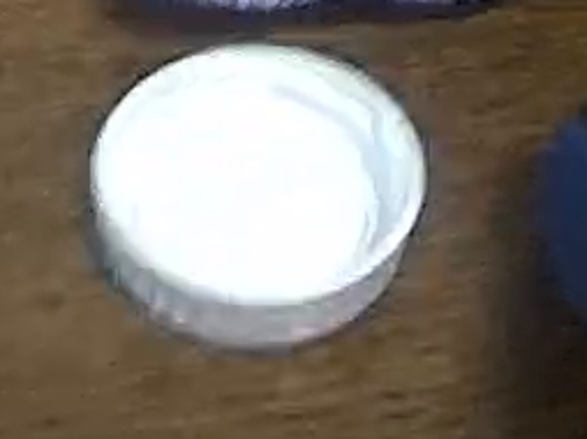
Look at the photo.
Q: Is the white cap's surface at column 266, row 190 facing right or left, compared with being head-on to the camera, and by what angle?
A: Right by 7°.
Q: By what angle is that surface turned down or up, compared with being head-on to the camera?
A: Up by 34°.
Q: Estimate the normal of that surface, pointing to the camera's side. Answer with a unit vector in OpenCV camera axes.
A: [0.11, -0.54, -0.83]
